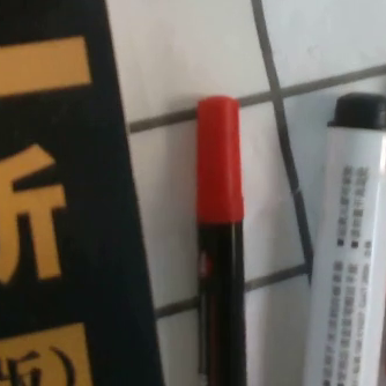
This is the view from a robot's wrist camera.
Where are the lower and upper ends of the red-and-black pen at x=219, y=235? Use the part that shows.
x=224, y=385 and x=215, y=97
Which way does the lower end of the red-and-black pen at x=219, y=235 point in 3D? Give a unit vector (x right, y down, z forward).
x=0.03, y=1.00, z=0.07
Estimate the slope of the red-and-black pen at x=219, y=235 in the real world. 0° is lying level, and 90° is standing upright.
2 degrees.
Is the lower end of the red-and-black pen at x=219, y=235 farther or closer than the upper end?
Farther.
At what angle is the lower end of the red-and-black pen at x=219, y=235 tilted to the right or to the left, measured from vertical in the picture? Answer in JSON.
{"direction": "right", "degrees": 2}
